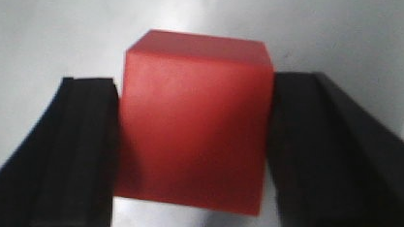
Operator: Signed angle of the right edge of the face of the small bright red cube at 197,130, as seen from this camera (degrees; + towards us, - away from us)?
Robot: 4
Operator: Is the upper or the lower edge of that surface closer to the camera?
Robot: Upper
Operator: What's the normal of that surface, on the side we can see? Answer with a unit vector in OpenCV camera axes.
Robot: x=-0.06, y=0.33, z=-0.94
